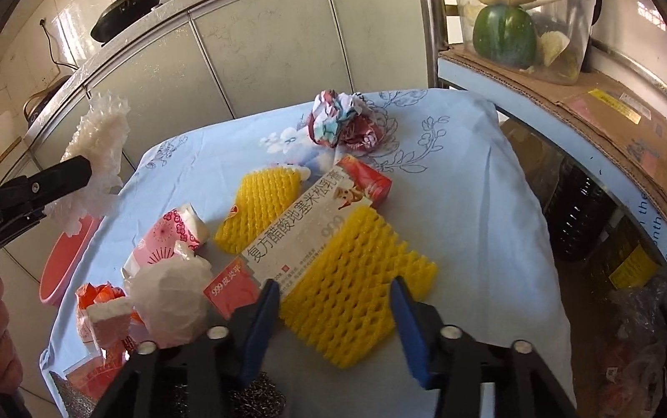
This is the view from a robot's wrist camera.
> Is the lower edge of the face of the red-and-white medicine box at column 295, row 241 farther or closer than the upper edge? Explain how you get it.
Normal (right, down, forward): [0.00, -0.52, -0.86]
Result: Closer.
